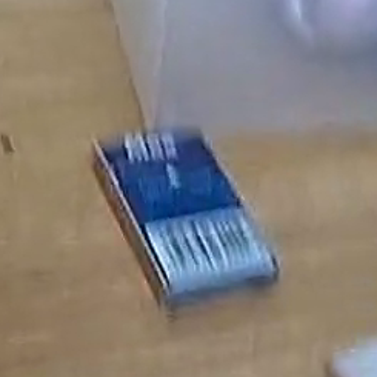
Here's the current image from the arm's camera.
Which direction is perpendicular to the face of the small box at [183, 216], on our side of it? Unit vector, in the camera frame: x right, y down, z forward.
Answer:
[0.14, -0.72, -0.68]
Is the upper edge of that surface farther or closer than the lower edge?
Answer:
Farther
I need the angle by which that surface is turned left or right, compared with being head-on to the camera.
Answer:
11 degrees right
